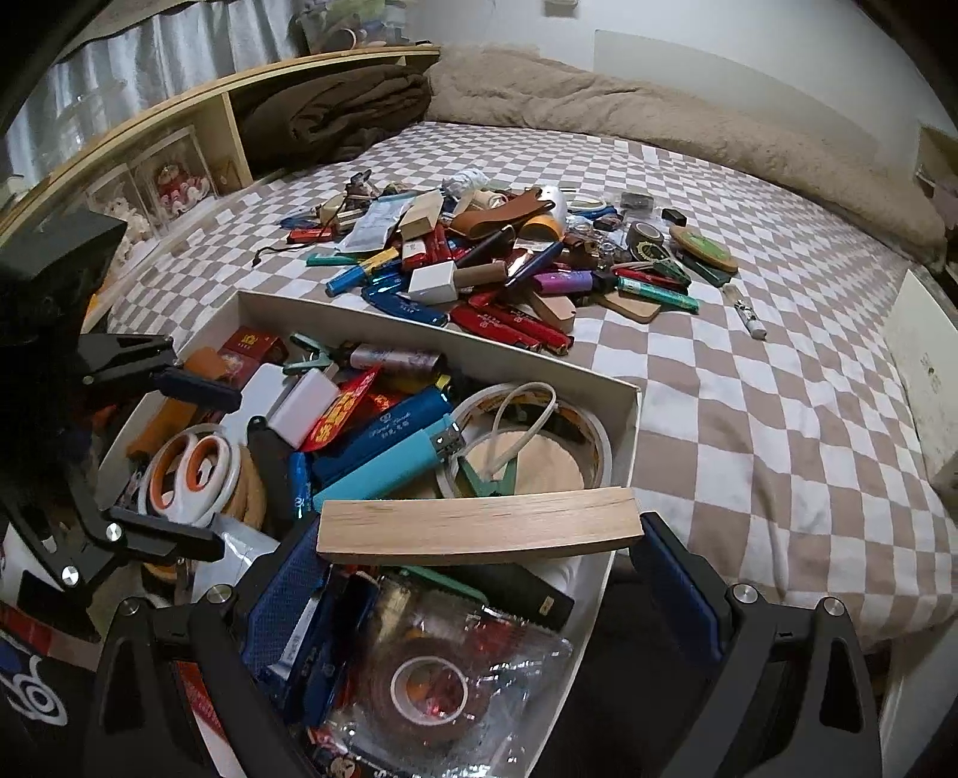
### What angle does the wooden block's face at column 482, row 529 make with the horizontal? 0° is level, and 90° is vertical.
6°.

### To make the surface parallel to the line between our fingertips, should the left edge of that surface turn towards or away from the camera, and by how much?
Turn it towards the camera by 1°.

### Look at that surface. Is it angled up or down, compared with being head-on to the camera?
Up.

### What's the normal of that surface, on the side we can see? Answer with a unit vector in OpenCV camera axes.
(-0.01, -0.75, -0.66)

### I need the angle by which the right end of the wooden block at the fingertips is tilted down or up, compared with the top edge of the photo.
Up by 3°.

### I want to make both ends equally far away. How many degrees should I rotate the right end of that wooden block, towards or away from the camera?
Turn it towards the camera by 1°.

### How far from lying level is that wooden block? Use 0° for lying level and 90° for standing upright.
1°.

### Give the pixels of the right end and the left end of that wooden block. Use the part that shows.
column 641, row 516 and column 316, row 530

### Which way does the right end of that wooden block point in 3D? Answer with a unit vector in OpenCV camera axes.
(1.00, -0.04, 0.02)

